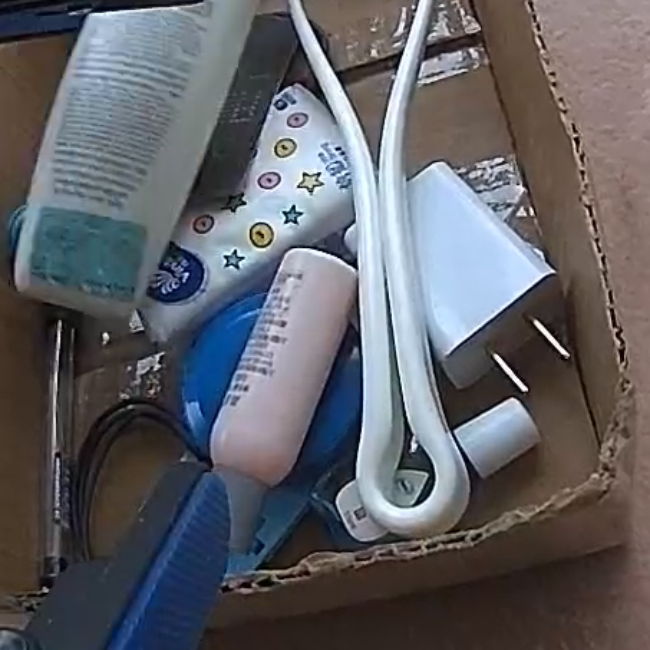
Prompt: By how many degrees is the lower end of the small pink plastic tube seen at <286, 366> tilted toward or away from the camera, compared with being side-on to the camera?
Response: 13 degrees toward the camera

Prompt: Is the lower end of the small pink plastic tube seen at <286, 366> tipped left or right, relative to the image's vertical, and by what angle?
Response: 21 degrees left

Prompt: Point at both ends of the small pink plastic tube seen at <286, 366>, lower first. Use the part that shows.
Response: <243, 478> and <330, 254>

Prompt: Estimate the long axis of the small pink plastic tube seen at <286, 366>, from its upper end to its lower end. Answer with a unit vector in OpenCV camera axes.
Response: (-0.35, 0.89, -0.28)

